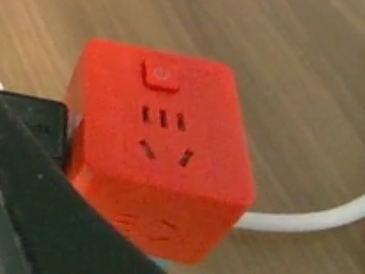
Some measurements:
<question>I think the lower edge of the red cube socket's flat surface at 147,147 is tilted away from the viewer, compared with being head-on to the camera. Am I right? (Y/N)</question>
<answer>N</answer>
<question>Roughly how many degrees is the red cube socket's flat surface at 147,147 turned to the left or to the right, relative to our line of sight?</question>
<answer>19° right</answer>
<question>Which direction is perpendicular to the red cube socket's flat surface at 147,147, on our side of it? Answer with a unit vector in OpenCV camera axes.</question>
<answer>[0.31, -0.47, -0.82]</answer>
